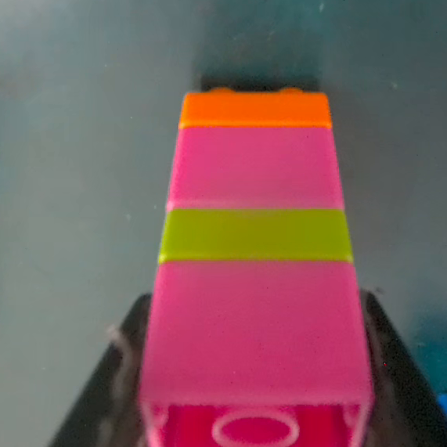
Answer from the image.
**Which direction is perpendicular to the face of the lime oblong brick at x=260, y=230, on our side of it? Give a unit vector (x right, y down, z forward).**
[0.00, -0.63, -0.78]

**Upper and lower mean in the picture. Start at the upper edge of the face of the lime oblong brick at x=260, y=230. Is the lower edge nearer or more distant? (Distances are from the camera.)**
Nearer

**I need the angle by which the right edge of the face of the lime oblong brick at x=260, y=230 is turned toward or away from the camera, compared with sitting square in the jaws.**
Away from the camera by 1 deg

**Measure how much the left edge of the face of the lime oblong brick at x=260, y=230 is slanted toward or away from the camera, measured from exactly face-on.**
Toward the camera by 3 deg

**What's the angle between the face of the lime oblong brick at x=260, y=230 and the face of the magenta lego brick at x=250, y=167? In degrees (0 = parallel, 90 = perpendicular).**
1 deg

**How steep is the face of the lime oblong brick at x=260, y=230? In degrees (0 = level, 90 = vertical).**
88 deg

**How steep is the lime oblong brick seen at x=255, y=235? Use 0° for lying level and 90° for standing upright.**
1 deg

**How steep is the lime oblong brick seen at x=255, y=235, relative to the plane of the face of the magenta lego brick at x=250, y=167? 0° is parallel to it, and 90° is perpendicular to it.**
1 deg

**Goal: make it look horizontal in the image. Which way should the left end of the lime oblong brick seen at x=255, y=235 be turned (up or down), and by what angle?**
0 deg

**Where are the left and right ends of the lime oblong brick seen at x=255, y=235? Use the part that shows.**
x=160, y=235 and x=351, y=236

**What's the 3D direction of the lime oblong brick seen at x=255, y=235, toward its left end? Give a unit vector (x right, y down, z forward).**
[-1.00, -0.01, 0.03]

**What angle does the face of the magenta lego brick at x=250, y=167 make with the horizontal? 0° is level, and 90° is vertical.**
88 deg

